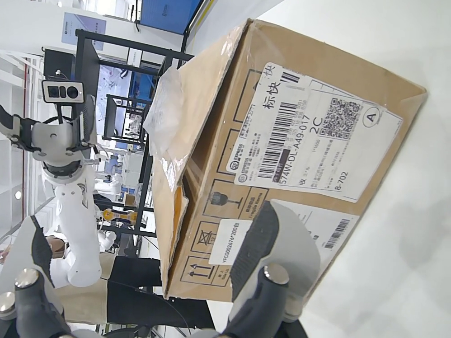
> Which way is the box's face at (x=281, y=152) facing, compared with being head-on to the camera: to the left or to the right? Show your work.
Normal (right, down, forward): [0.31, 0.32, -0.89]
Result: right
